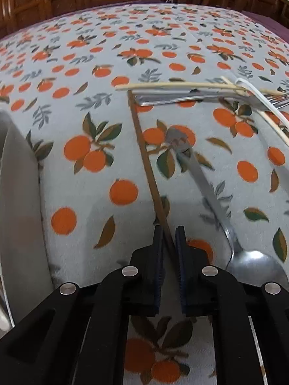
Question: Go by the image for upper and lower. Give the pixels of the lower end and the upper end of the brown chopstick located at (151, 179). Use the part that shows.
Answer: (177, 268) and (128, 91)

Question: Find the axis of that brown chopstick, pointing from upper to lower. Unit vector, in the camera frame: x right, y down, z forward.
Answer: x=0.23, y=0.89, z=-0.40

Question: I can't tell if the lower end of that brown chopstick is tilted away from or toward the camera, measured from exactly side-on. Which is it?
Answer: toward the camera

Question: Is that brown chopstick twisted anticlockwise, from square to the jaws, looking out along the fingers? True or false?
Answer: true

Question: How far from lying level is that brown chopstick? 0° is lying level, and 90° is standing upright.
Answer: 0 degrees

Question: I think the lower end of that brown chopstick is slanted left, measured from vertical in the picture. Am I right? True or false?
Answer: false

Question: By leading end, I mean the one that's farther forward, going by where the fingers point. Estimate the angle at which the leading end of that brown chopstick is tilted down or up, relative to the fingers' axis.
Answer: up by 49 degrees

